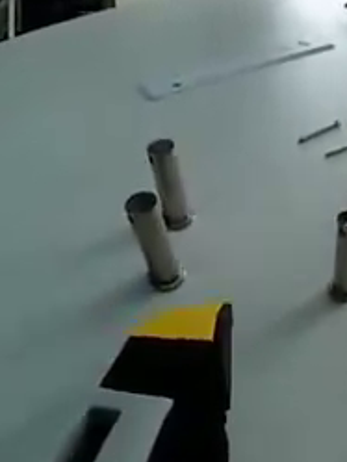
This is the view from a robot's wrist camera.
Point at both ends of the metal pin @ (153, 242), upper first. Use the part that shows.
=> (137, 193) and (172, 290)
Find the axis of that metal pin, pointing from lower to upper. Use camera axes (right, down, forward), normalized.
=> x=-0.21, y=-0.72, z=-0.66
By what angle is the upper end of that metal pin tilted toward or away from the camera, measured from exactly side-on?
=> toward by 43°
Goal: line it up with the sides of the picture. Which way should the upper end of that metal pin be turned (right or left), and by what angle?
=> turn it right by 20°
